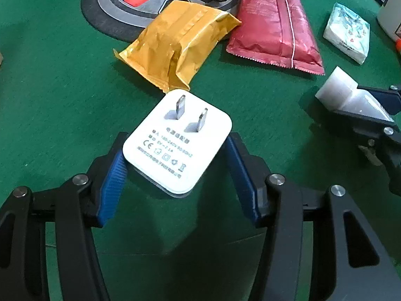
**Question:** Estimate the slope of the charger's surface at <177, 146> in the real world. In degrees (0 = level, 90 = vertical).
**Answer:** 1 degree.

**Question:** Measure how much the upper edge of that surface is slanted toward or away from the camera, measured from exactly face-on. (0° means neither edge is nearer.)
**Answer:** Away from the camera by 18 degrees.

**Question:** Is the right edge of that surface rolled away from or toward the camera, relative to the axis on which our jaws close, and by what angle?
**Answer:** 0 degrees.

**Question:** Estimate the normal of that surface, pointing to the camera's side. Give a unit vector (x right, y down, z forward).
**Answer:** (0.11, -0.30, -0.95)

